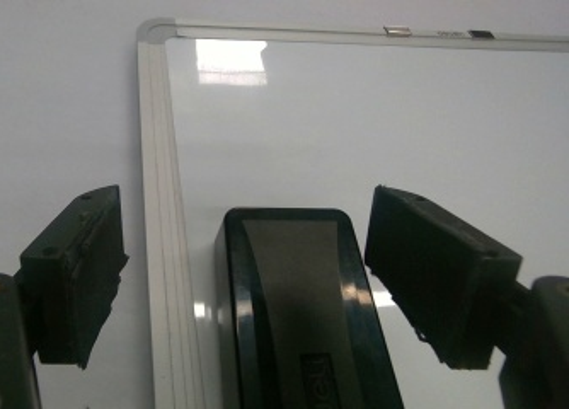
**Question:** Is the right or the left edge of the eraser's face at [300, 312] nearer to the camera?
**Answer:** the left edge

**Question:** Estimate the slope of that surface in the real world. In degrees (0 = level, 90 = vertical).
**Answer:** 1°

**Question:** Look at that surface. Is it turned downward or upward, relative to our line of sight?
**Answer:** upward

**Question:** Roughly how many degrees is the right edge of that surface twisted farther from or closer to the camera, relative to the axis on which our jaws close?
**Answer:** 6° farther from the camera

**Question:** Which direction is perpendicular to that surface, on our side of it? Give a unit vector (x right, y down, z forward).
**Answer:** [0.28, -0.53, -0.80]

